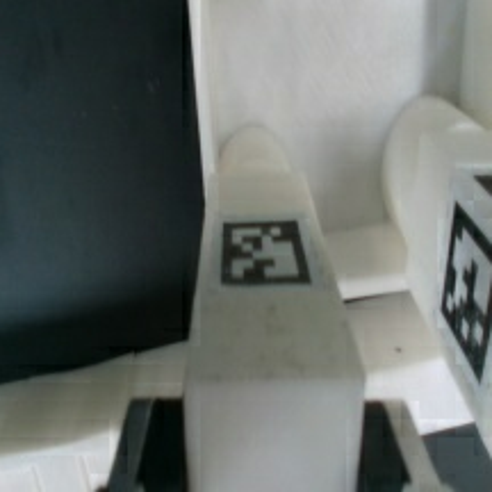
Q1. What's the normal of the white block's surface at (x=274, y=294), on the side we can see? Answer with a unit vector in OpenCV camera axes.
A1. [-0.01, -0.87, -0.49]

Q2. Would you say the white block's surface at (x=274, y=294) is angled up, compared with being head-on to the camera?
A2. Yes

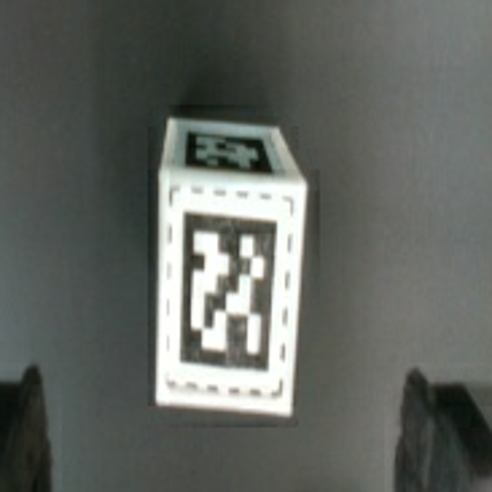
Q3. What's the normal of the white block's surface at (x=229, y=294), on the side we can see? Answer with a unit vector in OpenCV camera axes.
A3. [0.12, 0.32, -0.94]

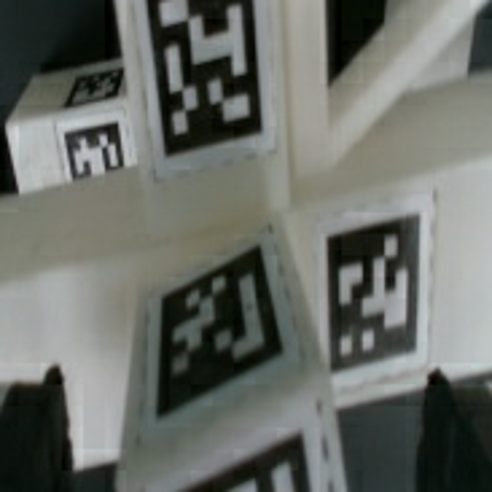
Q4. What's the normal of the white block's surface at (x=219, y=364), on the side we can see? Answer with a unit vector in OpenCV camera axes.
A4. [-0.26, -0.85, -0.46]

